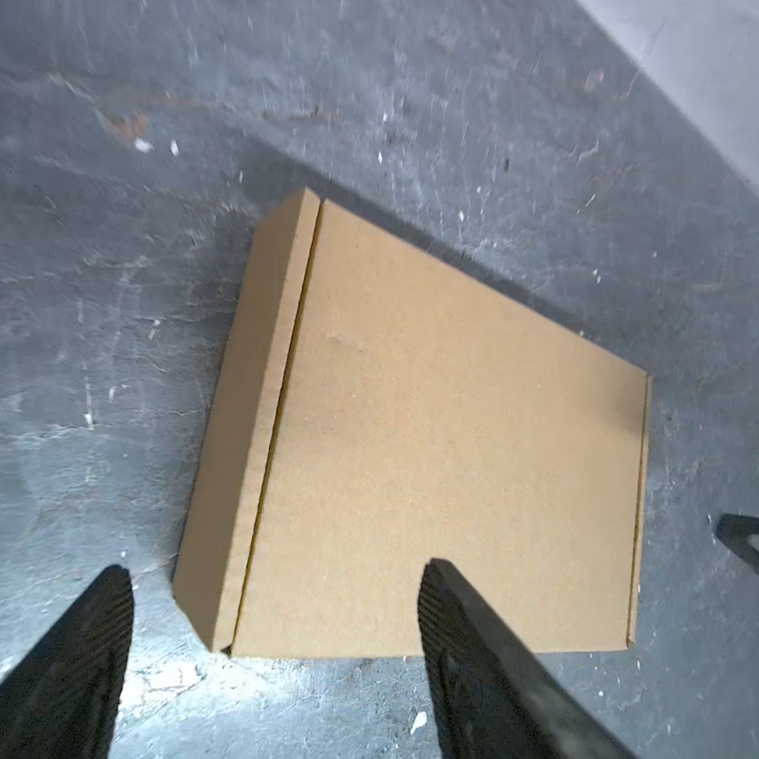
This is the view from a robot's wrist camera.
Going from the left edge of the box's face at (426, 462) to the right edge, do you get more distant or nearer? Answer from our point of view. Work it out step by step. Normal (right, down, forward): [0.66, 0.02, -0.75]
Result: More distant.
